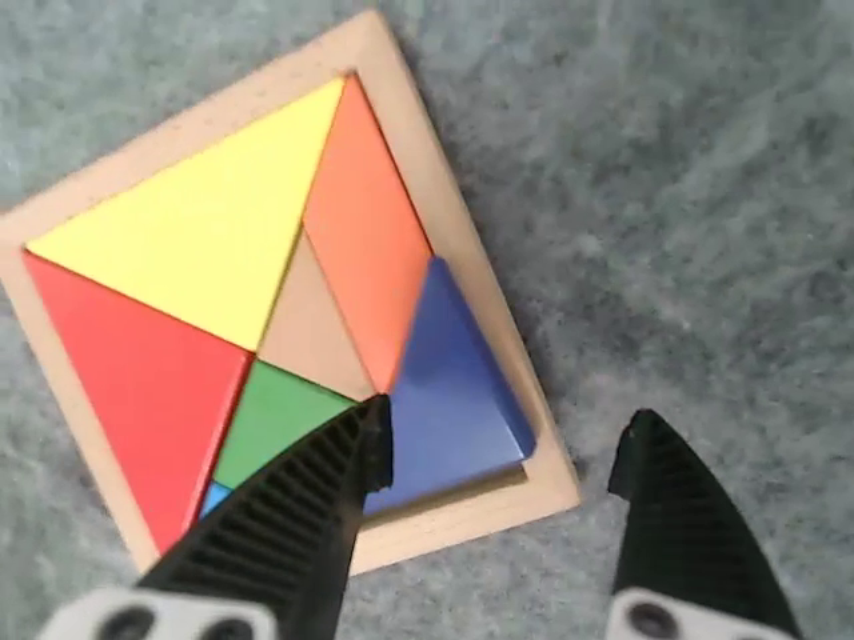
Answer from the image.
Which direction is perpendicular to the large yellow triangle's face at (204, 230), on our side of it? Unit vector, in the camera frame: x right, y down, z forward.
[-0.20, 0.17, -0.96]
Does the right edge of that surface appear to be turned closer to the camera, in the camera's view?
Yes
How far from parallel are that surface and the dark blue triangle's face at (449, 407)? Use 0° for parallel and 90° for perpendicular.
3 degrees
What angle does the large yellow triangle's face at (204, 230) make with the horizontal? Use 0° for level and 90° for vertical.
2 degrees
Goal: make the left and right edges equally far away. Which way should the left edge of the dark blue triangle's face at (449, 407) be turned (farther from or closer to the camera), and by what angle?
Turn it 13 degrees closer to the camera
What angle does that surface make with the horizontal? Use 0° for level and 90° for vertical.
2 degrees
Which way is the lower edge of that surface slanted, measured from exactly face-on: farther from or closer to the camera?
Farther
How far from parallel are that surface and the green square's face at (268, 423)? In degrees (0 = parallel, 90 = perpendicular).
2 degrees
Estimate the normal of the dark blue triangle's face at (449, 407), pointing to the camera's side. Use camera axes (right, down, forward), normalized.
[-0.24, 0.21, -0.95]
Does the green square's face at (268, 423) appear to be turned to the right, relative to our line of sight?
No
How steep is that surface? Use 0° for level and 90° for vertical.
1 degree
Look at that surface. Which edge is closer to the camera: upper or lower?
Upper
